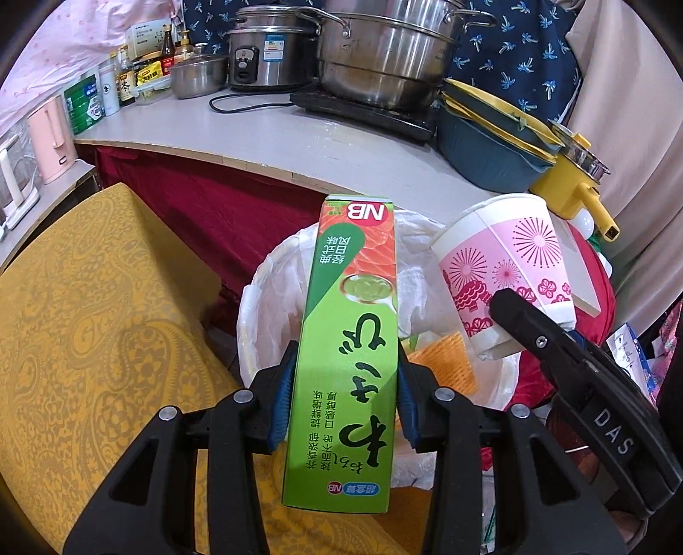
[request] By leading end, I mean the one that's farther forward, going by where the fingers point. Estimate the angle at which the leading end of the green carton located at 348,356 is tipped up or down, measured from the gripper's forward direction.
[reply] 45 degrees up
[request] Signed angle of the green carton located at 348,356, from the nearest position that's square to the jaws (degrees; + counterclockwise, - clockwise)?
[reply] -8
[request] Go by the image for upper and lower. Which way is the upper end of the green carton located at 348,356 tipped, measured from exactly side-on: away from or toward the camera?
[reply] away from the camera
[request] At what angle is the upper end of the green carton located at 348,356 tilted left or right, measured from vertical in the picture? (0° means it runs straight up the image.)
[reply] 5 degrees right
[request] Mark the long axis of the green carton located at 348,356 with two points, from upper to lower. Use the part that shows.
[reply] 361,196 and 332,512
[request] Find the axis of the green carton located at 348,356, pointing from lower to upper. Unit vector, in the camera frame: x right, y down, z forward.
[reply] x=0.09, y=-0.87, z=0.49
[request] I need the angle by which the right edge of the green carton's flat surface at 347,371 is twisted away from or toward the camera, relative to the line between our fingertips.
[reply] 1 degree toward the camera
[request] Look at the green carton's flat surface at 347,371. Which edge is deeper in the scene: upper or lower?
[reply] the upper edge
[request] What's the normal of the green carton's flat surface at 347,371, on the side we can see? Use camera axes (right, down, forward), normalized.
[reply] x=-0.01, y=-0.49, z=-0.87
